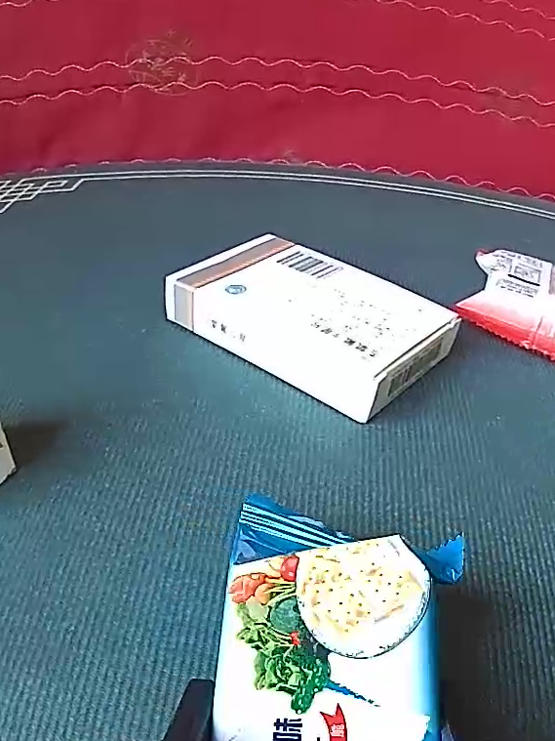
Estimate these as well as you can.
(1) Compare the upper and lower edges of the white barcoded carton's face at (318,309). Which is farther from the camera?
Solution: The upper edge.
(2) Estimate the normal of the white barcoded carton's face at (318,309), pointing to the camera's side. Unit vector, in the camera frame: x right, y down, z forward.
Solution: (0.04, -0.80, -0.59)
